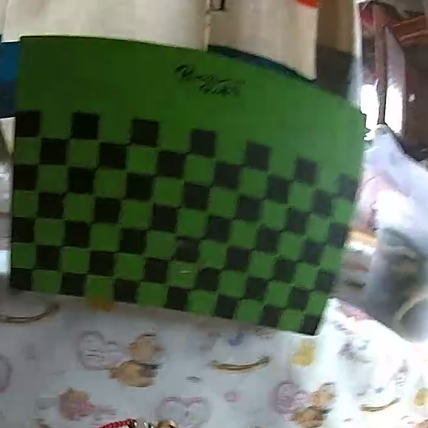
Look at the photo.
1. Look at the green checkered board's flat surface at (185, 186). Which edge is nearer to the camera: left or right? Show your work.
Normal (right, down, forward): [0.23, 0.16, -0.96]
Result: the left edge
